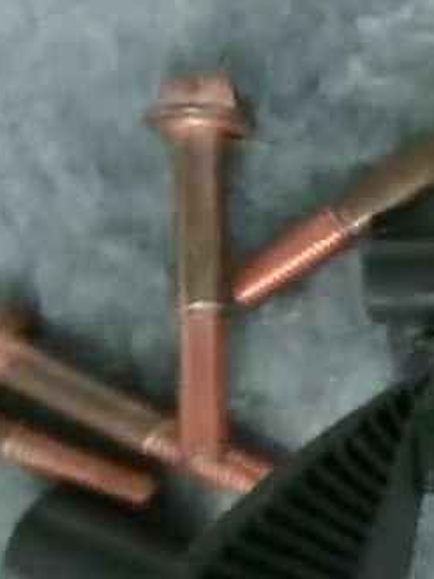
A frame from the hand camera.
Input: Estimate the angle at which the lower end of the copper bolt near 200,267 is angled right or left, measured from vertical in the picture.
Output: 1° right
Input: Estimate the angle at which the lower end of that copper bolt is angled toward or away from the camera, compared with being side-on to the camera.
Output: 5° toward
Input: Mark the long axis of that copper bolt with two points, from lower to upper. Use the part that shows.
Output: 202,461 and 197,75
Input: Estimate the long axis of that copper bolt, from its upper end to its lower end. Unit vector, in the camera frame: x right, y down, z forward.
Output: x=0.02, y=1.00, z=-0.05
